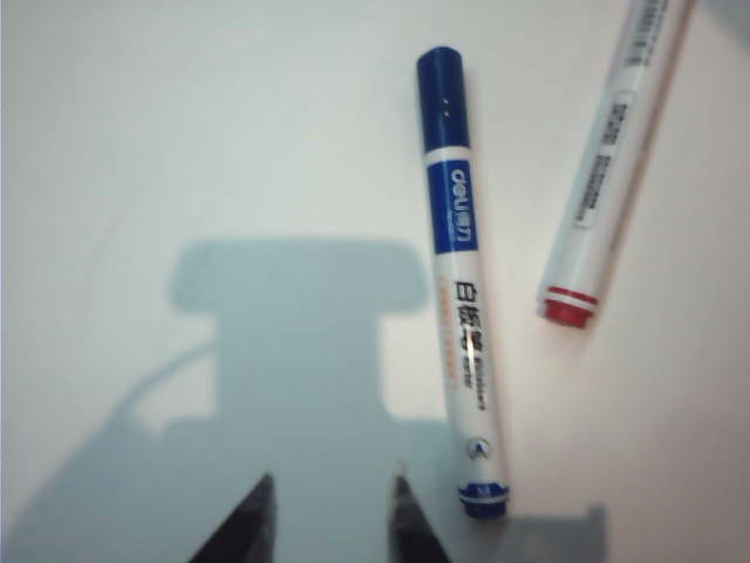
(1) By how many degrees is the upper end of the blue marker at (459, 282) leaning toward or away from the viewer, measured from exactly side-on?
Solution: 5 deg away from the viewer
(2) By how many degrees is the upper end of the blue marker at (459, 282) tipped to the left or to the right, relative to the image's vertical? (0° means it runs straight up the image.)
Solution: 6 deg to the left
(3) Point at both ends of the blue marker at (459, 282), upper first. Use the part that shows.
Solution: (436, 47) and (483, 519)
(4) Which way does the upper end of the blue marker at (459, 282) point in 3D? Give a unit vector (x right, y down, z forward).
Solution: [-0.09, -0.99, 0.08]
